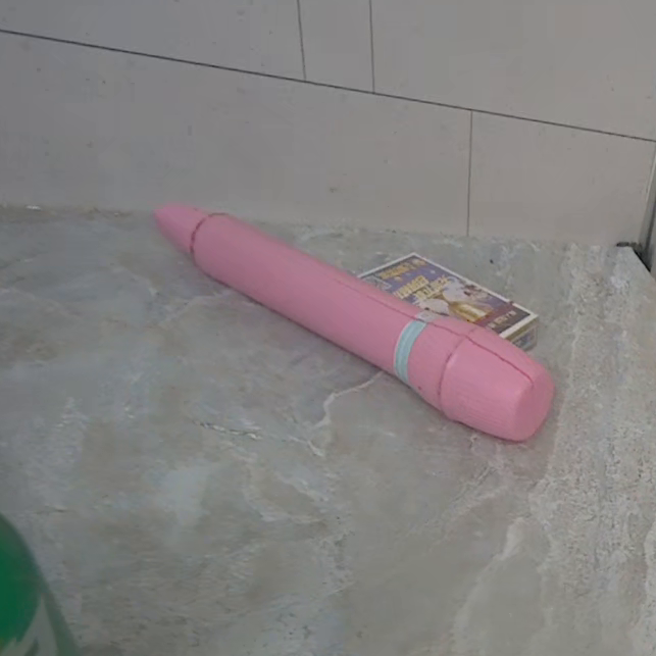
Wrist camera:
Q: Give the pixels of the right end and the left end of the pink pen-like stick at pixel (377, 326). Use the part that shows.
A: (546, 416) and (157, 210)
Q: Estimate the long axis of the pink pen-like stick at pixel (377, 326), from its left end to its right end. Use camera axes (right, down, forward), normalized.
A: [0.64, 0.35, -0.68]
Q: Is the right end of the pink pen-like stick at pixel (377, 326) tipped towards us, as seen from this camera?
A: Yep
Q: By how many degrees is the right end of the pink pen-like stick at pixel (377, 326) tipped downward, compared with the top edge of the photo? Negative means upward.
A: 28
